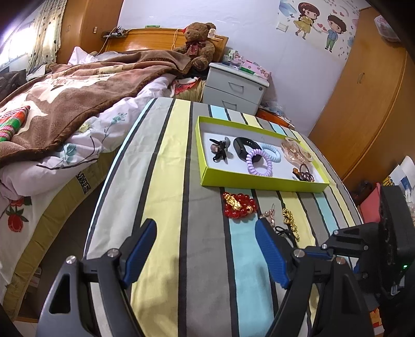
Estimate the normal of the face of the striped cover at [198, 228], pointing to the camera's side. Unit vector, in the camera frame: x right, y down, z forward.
(0.26, -0.70, -0.66)

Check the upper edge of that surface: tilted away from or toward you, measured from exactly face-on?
away

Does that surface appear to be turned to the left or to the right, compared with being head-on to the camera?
right

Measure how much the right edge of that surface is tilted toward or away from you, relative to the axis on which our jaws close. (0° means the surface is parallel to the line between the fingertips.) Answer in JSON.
{"direction": "away", "degrees": 14}

